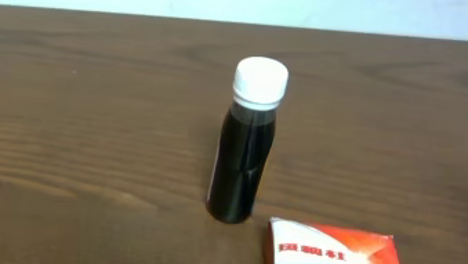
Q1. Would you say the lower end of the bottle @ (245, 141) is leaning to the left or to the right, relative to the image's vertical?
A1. To the left.

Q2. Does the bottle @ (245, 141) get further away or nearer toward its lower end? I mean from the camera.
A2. Further away.

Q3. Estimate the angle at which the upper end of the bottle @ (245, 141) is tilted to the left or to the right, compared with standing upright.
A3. 0°.

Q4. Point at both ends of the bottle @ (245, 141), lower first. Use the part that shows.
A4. (226, 222) and (264, 57)

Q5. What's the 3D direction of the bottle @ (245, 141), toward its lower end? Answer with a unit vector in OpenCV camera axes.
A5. [-0.16, 0.81, 0.57]

